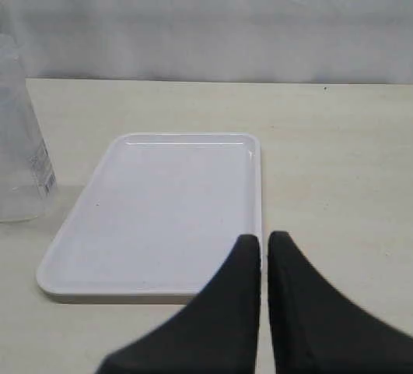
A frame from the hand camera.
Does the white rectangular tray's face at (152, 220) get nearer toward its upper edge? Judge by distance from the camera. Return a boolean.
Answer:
False
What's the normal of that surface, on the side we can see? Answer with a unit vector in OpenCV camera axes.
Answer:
(-0.04, -0.78, -0.62)
